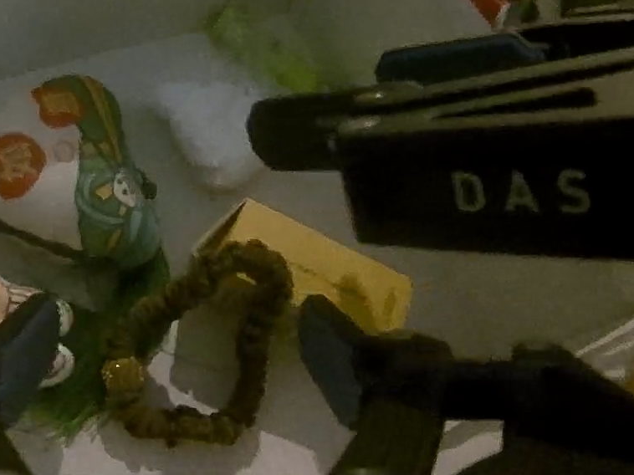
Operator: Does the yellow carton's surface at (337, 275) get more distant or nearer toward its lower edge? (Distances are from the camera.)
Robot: nearer
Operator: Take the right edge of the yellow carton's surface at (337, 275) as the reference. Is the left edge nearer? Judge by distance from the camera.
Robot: yes
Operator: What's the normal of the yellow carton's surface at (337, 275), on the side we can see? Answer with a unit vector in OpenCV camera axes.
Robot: x=0.43, y=-0.39, z=-0.81
